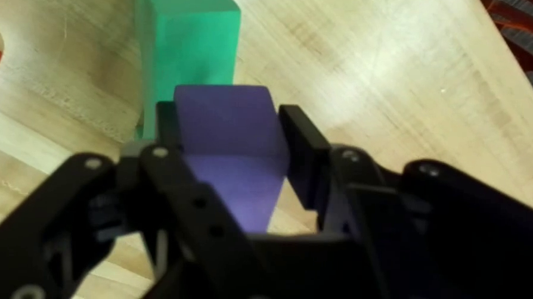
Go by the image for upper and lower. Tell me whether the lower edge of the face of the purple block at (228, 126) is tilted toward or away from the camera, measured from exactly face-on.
toward
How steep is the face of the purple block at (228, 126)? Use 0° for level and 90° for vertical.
83°
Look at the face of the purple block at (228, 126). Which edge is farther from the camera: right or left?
right
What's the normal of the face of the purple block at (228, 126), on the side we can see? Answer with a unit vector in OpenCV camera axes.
[0.20, -0.67, -0.71]
